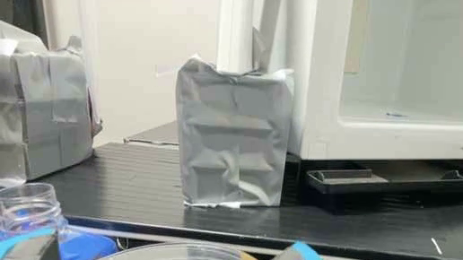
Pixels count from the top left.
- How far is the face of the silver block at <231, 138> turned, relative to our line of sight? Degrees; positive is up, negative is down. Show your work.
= Normal (right, down, forward): [-0.01, 0.15, -0.99]
Result: -10
